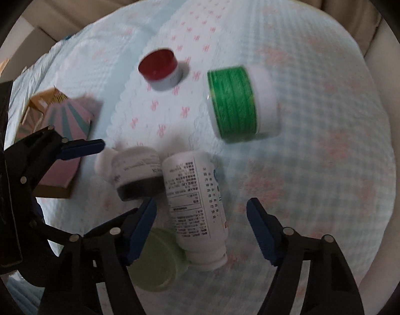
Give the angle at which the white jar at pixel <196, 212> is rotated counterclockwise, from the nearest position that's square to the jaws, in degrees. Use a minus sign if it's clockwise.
13
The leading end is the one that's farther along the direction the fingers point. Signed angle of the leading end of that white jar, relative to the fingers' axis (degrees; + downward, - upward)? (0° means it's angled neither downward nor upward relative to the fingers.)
-65
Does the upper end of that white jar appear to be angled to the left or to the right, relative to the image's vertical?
to the left
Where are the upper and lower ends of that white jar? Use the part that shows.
<184, 152> and <210, 270>
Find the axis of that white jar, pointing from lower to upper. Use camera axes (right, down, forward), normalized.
[-0.20, -0.96, 0.18]
